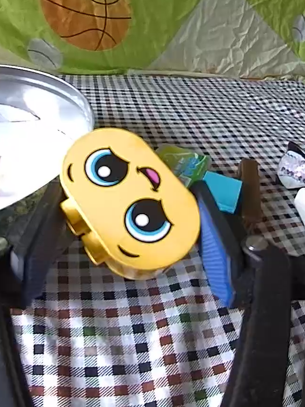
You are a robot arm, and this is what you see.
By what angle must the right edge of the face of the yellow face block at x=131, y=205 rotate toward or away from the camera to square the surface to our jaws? turn it 3 deg toward the camera
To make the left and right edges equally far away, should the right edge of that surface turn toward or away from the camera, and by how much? turn it 5 deg toward the camera
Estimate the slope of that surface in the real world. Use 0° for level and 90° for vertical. 25 deg
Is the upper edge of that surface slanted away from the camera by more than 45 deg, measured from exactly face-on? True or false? false
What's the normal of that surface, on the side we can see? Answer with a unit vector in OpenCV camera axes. [0.14, -0.37, -0.92]
